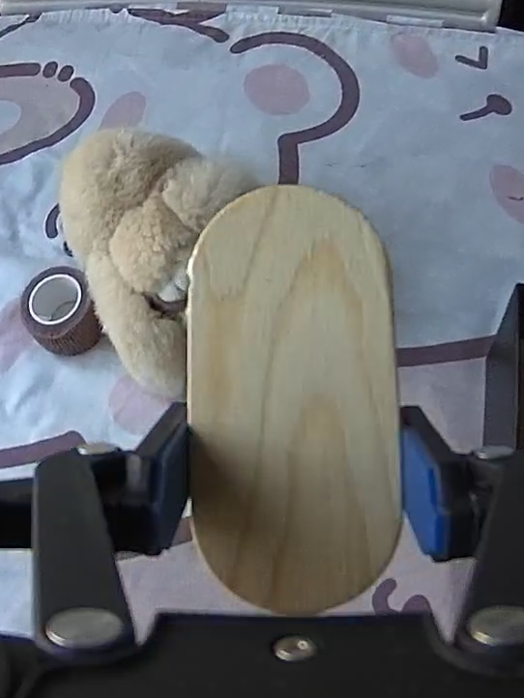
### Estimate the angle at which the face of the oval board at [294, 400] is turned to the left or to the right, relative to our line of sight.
Left by 1°.

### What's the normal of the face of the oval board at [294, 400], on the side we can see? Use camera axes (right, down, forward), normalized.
(-0.05, -0.13, -0.99)

